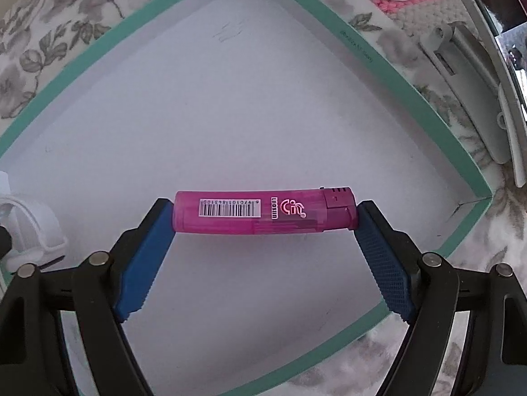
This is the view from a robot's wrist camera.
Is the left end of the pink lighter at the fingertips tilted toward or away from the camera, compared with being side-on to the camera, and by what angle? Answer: 0 degrees
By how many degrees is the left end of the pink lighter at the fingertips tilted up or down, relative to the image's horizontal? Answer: down by 1 degree
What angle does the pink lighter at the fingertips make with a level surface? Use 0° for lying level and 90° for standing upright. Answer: 5 degrees
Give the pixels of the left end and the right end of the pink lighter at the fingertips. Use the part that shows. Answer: 171,212 and 357,207
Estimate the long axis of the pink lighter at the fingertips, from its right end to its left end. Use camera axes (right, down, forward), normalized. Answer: (-1.00, 0.02, 0.00)
